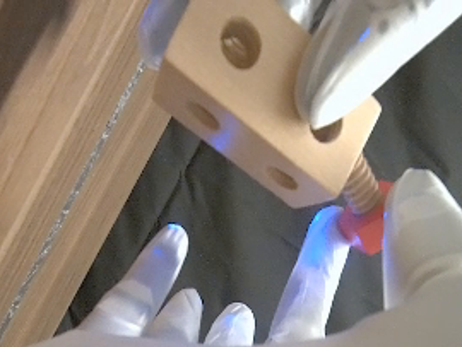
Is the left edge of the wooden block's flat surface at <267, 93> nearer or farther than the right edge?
nearer
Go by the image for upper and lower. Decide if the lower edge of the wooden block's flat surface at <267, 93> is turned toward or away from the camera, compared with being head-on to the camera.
toward
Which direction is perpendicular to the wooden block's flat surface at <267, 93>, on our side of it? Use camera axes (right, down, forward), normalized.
x=0.22, y=-0.18, z=-0.96
